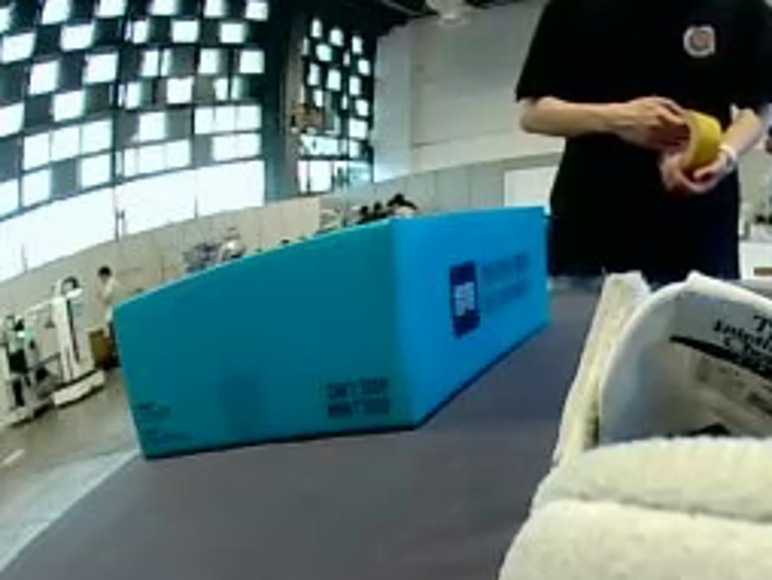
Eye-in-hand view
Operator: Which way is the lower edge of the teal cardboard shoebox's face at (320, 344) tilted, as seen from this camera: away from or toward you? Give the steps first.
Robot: Normal (right, down, forward): [-0.46, 0.17, -0.87]
Result: away
